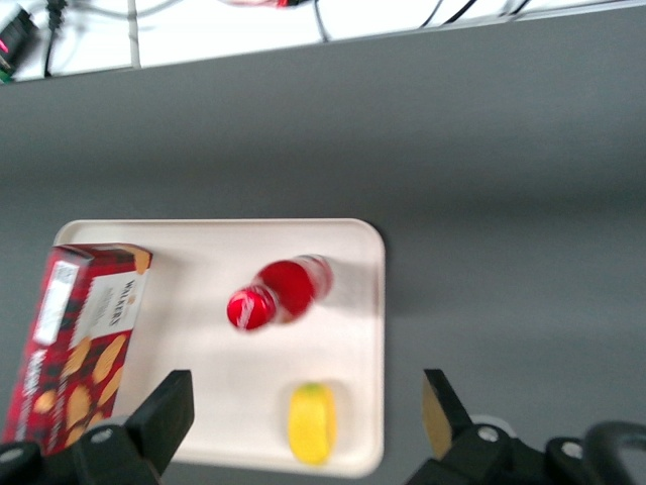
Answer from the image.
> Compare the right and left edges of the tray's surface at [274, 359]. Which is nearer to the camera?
The right edge
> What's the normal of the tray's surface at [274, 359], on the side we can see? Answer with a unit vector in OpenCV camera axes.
[-0.15, 0.00, -0.99]
